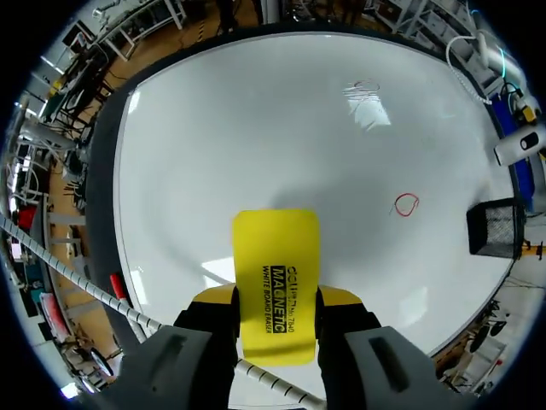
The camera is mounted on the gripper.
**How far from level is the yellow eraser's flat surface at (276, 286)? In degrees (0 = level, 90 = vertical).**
4°

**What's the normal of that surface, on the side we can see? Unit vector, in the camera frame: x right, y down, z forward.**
x=-0.01, y=-0.14, z=-0.99

